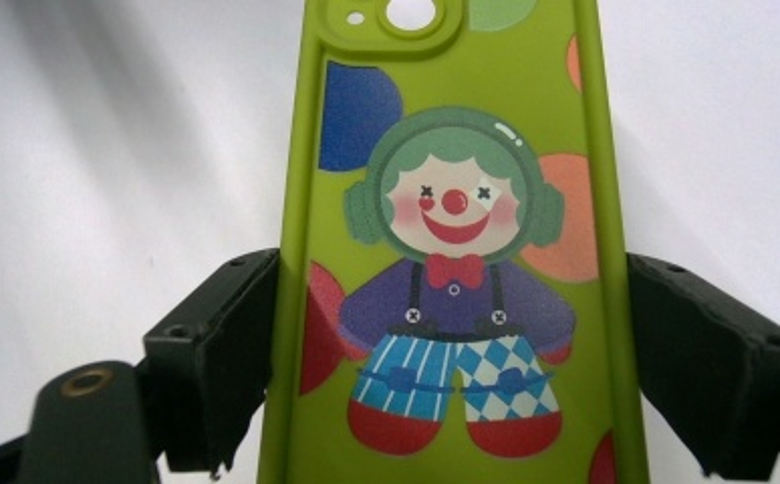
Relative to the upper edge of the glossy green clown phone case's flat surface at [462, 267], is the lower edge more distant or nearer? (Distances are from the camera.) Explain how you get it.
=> Normal (right, down, forward): [-0.05, -0.27, -0.96]
Result: nearer
